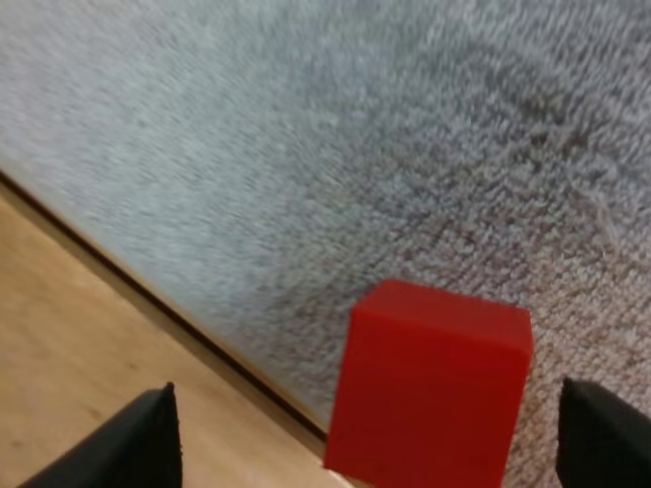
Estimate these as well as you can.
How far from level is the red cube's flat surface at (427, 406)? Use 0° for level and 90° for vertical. 2°
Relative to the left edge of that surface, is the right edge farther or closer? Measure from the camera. closer
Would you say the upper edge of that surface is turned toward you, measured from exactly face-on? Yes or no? yes
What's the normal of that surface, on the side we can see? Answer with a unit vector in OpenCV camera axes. [-0.31, 0.10, -0.95]
